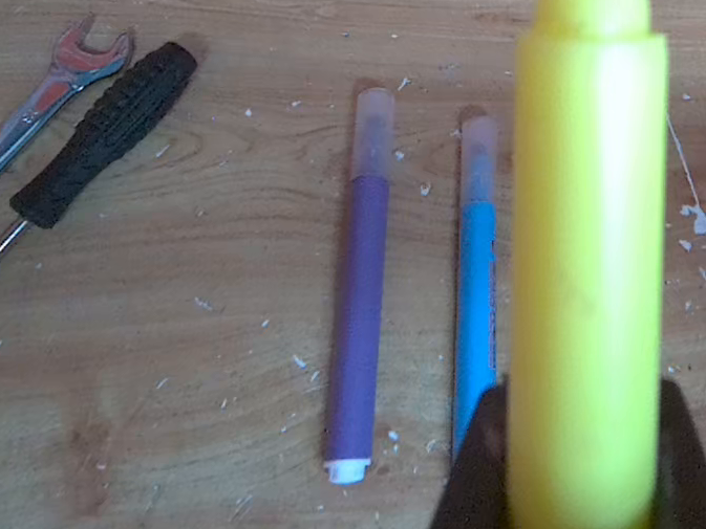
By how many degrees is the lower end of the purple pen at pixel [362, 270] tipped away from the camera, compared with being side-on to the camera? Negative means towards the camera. -14
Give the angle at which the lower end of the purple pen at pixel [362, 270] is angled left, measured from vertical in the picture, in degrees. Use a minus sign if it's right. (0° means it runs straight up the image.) 4
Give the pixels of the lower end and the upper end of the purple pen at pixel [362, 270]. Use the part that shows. [347, 484] and [375, 87]
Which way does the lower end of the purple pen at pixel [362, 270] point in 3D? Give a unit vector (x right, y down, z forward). (-0.04, 0.97, -0.23)
